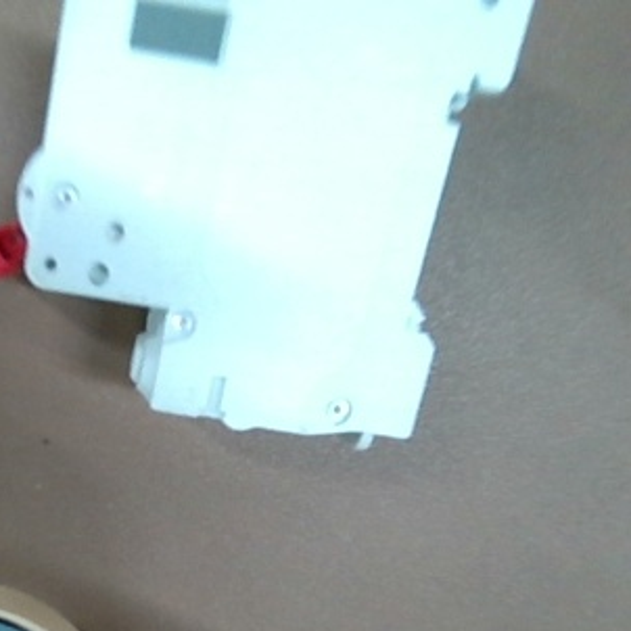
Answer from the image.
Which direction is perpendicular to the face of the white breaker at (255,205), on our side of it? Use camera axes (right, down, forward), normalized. [0.26, 0.04, -0.96]
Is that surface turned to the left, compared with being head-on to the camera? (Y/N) N
